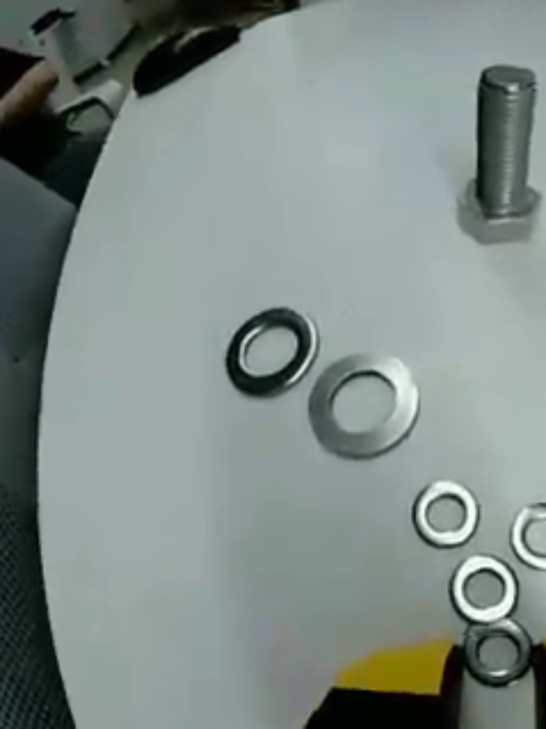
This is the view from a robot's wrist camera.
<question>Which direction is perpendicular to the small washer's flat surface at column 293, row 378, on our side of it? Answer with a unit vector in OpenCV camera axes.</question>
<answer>[-0.37, -0.52, -0.77]</answer>
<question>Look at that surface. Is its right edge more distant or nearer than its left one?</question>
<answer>nearer</answer>
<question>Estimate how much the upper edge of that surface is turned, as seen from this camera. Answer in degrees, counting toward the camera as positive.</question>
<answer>-32</answer>
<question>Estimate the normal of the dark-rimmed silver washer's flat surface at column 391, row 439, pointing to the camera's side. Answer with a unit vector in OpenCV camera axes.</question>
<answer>[-0.39, -0.51, -0.77]</answer>
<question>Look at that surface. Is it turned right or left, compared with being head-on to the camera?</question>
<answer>left</answer>
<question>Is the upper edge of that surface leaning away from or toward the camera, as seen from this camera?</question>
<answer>away</answer>
